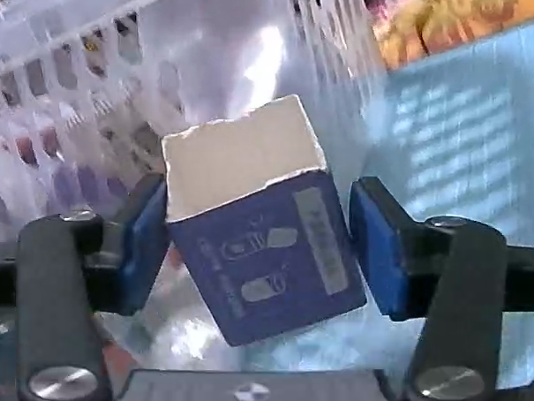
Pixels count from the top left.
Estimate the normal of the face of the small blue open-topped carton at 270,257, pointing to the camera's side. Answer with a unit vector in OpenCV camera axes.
(0.04, 0.35, -0.94)
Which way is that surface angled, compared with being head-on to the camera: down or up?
Down.
